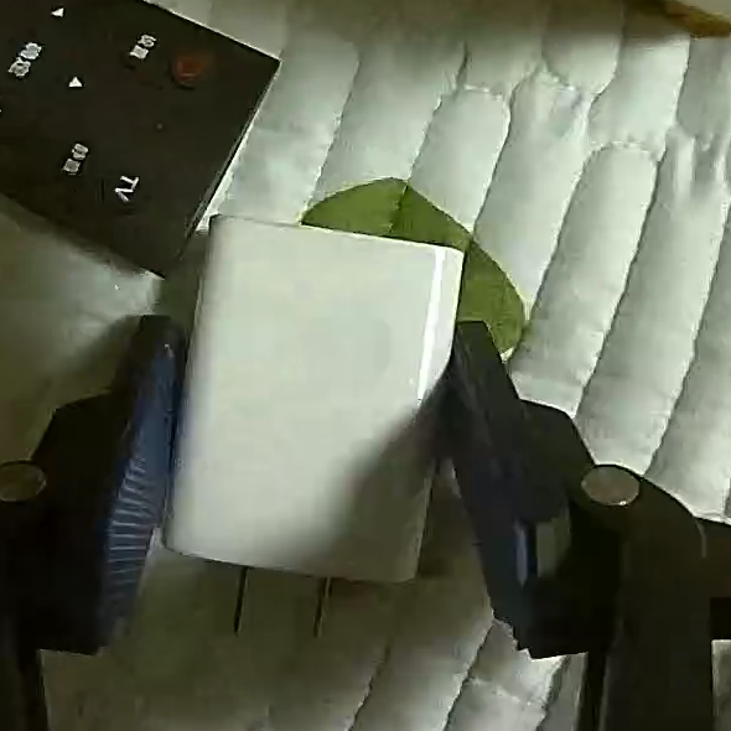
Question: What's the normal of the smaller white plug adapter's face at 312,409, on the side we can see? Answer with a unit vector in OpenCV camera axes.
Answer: [0.06, 0.08, -0.99]

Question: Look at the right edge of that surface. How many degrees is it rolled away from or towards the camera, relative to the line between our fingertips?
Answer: 0°.

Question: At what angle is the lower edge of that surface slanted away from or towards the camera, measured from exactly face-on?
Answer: 8° away.

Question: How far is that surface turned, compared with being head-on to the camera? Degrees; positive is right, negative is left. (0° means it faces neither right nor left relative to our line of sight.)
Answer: 0

